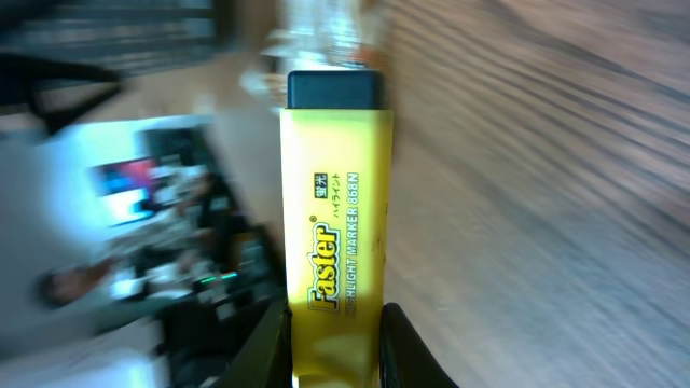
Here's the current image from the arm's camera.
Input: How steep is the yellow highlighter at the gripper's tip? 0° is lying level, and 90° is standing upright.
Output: 8°
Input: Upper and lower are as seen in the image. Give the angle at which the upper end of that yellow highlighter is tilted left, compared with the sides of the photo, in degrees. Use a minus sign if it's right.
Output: 1
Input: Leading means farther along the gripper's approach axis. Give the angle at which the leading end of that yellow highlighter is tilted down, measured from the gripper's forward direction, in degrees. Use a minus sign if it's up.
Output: -74
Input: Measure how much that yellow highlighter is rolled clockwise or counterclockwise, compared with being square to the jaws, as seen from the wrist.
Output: 1° counterclockwise
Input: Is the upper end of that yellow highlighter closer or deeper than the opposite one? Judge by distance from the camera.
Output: Closer
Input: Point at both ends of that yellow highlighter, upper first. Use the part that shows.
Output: (x=335, y=71) and (x=339, y=387)
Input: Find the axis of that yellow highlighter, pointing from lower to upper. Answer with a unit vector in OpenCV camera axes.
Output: x=-0.01, y=-0.99, z=-0.15
